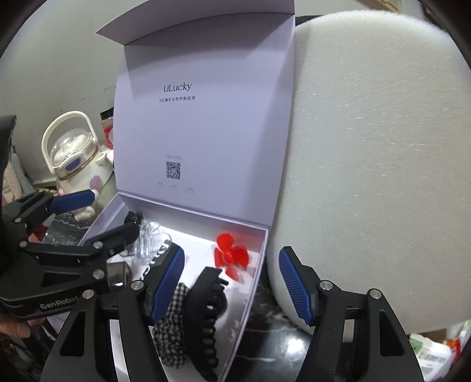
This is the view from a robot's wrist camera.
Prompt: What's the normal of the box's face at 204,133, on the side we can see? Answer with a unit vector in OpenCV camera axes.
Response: [-0.29, 0.31, -0.91]

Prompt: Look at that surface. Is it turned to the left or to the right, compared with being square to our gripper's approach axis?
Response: Left.

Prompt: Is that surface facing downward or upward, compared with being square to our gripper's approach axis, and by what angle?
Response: 7° down.

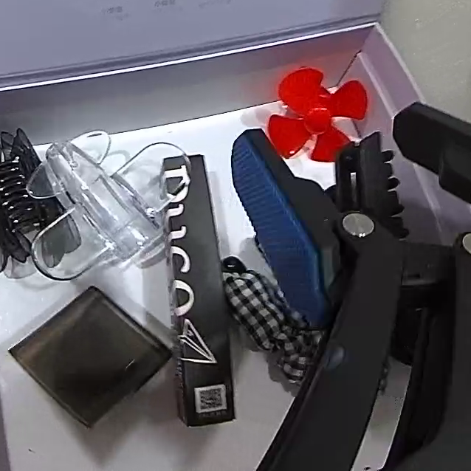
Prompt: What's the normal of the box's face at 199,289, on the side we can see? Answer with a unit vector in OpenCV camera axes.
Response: [0.20, -0.24, -0.95]

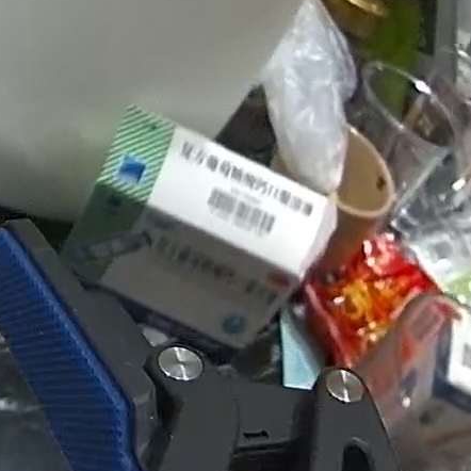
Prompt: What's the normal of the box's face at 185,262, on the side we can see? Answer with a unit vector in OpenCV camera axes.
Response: [-0.08, 0.66, -0.75]

